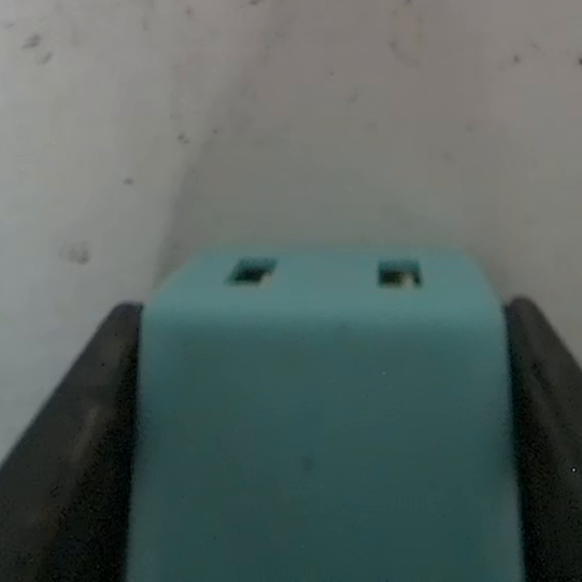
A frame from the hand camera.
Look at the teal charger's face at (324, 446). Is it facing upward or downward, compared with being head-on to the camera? down
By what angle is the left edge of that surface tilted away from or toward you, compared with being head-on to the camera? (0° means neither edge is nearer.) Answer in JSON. {"direction": "away", "degrees": 1}
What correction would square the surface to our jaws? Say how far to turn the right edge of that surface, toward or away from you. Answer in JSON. {"turn": "away", "degrees": 1}
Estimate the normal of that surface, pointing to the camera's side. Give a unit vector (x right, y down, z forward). x=-0.05, y=0.21, z=-0.98
